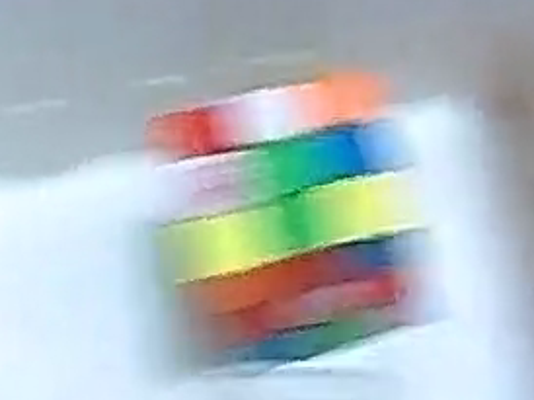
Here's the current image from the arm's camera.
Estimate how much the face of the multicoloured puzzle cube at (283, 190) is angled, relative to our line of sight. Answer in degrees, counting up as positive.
34

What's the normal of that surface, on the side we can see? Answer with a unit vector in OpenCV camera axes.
(-0.16, -0.54, -0.83)

